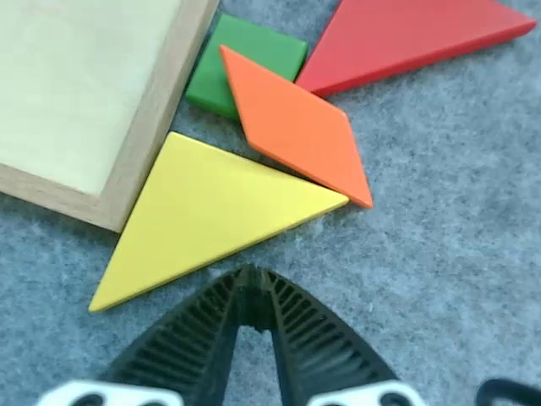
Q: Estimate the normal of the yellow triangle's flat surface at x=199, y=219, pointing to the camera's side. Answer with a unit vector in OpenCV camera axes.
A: x=-0.07, y=-0.18, z=-0.98
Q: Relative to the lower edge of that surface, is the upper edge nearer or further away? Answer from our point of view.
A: Further away.
